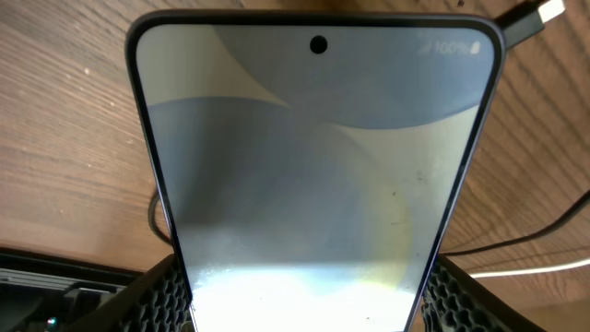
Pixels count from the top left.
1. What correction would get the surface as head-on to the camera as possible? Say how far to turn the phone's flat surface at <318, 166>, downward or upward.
Turn it upward by 29 deg
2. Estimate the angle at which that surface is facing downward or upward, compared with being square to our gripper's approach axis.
Downward by 2 deg
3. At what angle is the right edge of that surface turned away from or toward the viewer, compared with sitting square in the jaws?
0 deg
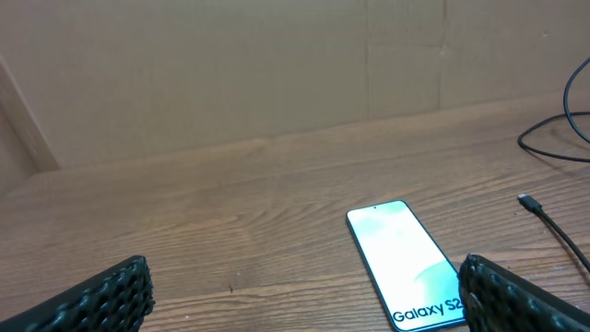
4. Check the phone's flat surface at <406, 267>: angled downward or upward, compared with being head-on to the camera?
Upward
